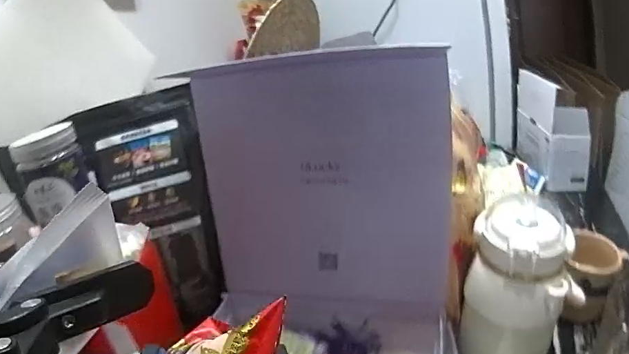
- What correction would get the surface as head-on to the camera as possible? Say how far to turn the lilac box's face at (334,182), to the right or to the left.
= turn it 12 degrees right
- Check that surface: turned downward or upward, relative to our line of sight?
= down
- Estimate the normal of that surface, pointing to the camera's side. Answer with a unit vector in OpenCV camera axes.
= [-0.24, 0.30, -0.92]
